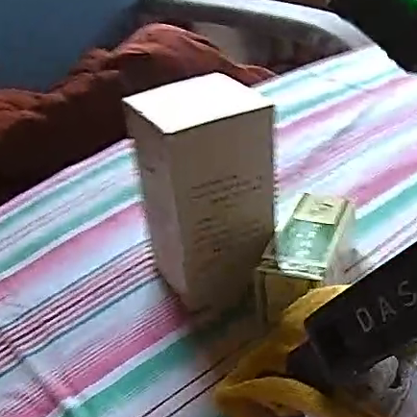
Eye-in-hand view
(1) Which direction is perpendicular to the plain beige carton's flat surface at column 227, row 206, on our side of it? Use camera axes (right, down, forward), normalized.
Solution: [0.43, 0.43, -0.80]
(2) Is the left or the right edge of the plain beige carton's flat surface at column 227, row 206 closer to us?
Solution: left
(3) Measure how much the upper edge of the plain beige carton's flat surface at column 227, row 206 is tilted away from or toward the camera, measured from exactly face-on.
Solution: toward by 29 deg
